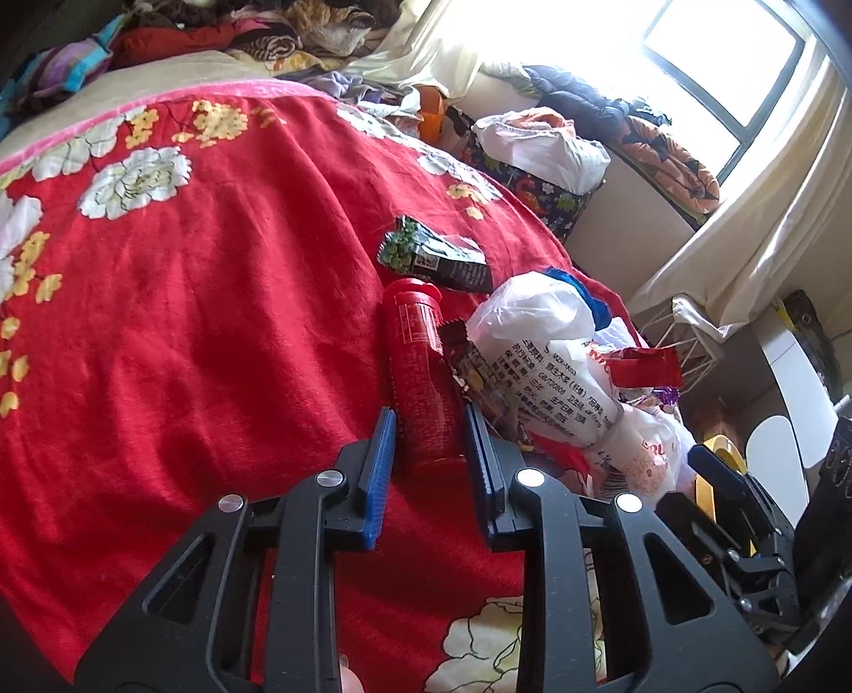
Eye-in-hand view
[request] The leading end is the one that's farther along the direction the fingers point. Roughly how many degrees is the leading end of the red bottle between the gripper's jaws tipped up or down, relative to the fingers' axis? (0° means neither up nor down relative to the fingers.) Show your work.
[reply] Ends: upper [406, 277]; lower [435, 469]
Axis, lower to upper (right, down, forward): [-0.14, -0.84, 0.52]
Fingers: [-0.01, -0.29, 0.96]
Result: 41° up
